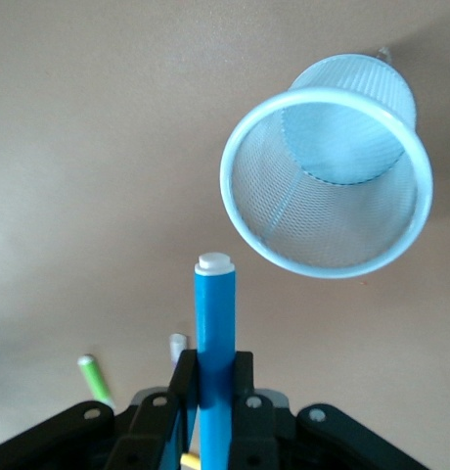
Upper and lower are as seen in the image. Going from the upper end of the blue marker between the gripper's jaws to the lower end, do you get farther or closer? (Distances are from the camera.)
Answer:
Farther
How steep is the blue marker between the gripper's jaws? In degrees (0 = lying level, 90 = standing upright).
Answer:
23 degrees
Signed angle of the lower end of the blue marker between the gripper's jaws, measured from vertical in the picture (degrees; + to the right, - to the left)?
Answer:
1
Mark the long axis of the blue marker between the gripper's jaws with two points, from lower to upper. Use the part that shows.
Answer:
216,469 and 213,253
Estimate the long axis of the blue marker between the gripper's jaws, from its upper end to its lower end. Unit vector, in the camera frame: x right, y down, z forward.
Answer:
[0.00, 0.98, 0.19]
